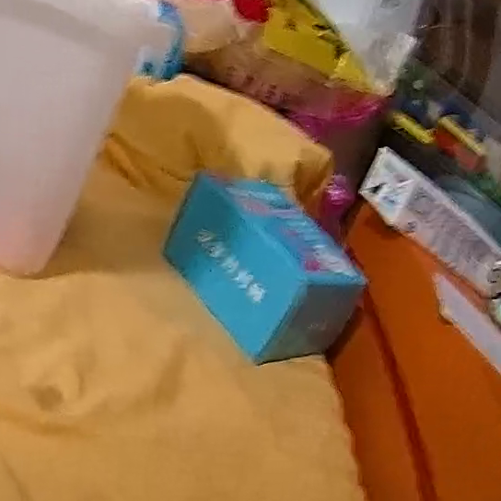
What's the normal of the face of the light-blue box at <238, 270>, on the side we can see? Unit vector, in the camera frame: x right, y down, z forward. (-0.51, -0.11, -0.85)
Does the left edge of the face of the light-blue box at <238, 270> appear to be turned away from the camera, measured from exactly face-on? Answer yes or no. yes
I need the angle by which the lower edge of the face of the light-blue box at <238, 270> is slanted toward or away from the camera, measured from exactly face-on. 6° toward
